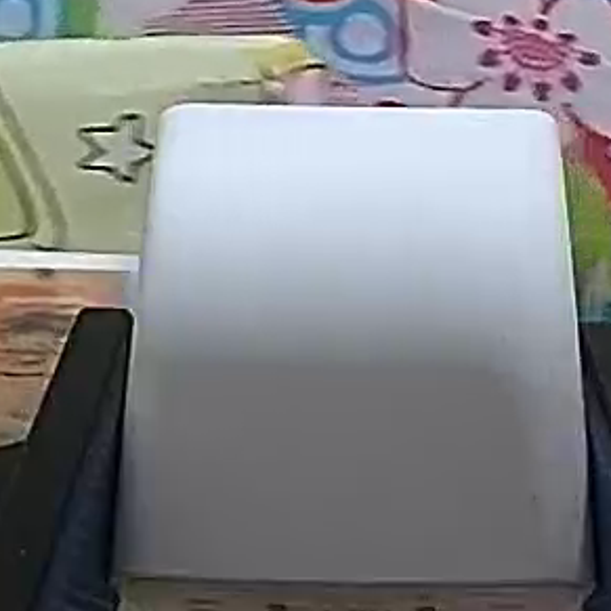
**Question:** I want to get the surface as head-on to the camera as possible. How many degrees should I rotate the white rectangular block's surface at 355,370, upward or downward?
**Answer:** Turn it downward by 21°

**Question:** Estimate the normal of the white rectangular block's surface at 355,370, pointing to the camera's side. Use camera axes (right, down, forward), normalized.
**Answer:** x=-0.02, y=-0.41, z=-0.91

